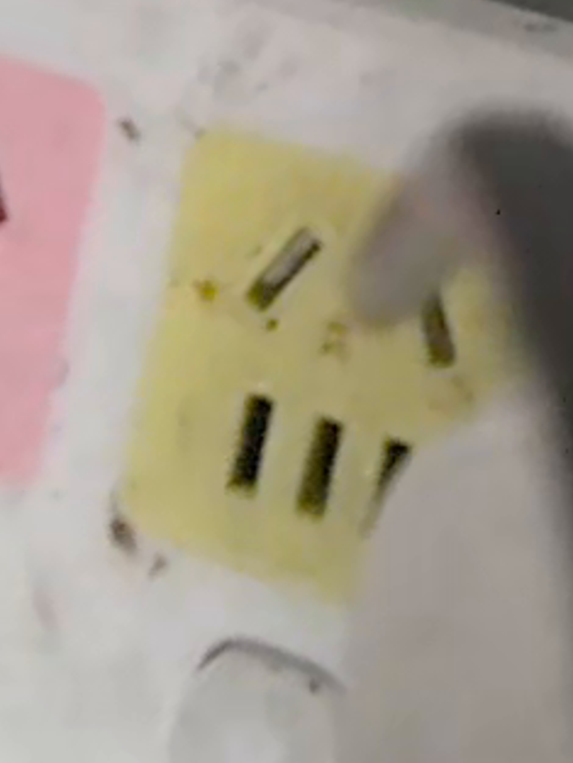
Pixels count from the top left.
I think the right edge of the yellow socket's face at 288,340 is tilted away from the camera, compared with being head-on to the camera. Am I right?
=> No.
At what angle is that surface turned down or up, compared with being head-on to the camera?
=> Down by 12 degrees.
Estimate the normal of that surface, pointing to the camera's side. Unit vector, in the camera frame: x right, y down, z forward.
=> (-0.44, 0.21, -0.87)
